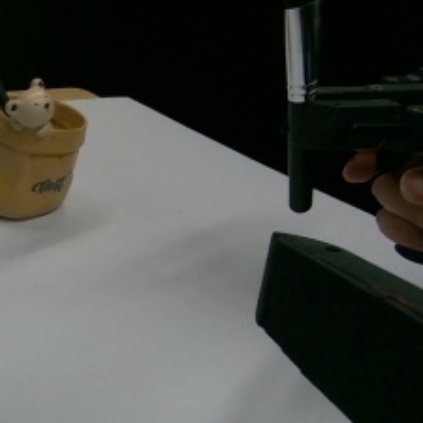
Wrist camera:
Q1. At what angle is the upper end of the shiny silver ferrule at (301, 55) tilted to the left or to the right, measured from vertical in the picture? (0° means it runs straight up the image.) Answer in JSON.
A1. {"direction": "left", "degrees": 1}

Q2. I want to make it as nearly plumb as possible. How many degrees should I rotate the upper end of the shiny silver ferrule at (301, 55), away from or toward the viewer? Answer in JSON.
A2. {"turn": "away", "degrees": 20}

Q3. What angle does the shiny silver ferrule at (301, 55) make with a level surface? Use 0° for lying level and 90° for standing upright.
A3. 56 degrees.

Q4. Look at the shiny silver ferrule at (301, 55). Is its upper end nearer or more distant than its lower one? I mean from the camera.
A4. Nearer.

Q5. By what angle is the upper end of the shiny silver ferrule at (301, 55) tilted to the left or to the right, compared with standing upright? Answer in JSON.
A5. {"direction": "left", "degrees": 29}

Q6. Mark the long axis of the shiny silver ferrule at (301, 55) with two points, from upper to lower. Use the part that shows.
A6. (301, 6) and (302, 102)

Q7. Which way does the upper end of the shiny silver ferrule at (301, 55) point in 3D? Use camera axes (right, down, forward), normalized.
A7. x=-0.13, y=-0.78, z=-0.62

